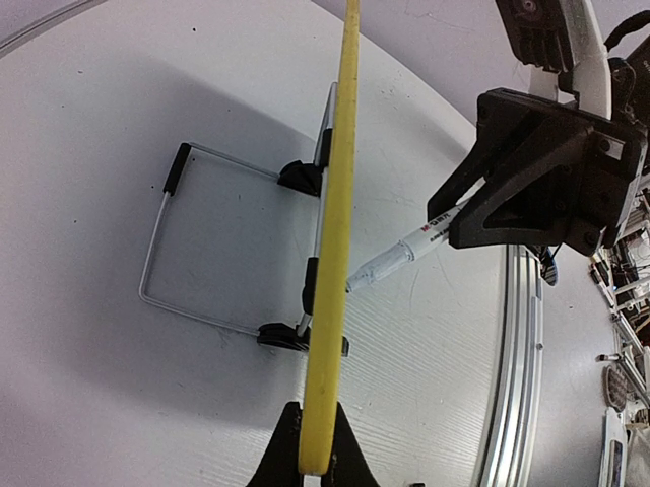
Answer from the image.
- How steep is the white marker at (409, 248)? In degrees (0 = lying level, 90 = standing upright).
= 28 deg.
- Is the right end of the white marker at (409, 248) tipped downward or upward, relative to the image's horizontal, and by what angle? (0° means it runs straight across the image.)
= 34 deg upward.
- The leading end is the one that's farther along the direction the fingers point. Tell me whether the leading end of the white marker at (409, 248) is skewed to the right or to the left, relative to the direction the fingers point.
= To the right.
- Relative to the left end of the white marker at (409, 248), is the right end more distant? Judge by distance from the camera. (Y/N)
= Y
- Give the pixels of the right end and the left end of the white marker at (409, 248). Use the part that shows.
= (470, 205) and (346, 290)
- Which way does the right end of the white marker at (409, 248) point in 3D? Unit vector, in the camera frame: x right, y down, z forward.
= [0.84, -0.52, 0.17]
